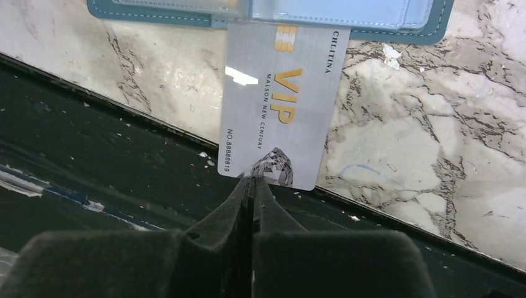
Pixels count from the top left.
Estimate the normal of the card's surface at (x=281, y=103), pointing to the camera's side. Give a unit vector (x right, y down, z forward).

x=-0.11, y=0.35, z=-0.93

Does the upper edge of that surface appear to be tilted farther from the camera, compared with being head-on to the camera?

no

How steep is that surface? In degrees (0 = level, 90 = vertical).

0°

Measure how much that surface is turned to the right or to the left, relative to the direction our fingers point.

6° to the left

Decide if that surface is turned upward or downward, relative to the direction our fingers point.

upward

